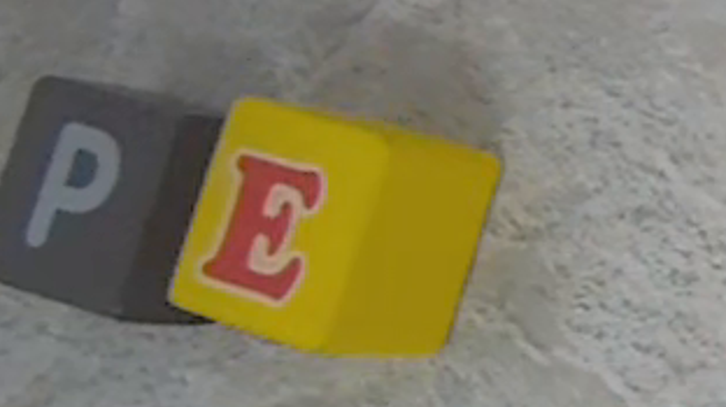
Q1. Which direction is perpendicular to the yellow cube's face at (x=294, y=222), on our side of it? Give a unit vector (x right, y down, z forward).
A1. x=-0.75, y=-0.11, z=-0.65

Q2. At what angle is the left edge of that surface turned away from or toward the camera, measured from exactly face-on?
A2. 51 degrees away from the camera

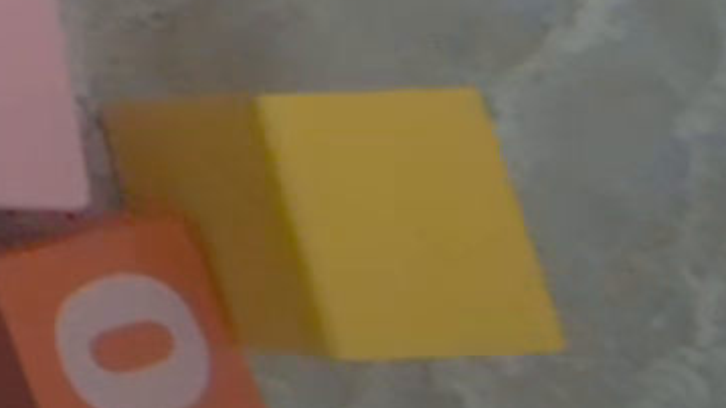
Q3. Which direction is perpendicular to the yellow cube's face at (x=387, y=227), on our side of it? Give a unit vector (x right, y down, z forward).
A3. x=0.66, y=-0.06, z=-0.75

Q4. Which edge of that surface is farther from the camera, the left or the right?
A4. the right edge

